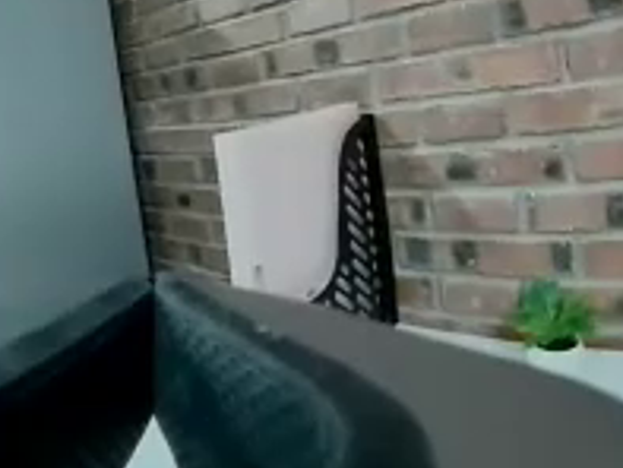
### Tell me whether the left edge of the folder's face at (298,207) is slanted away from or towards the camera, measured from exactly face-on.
Towards

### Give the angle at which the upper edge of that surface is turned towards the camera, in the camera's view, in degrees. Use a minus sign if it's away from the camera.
3

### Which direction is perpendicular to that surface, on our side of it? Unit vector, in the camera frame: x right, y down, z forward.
[0.66, 0.08, -0.74]

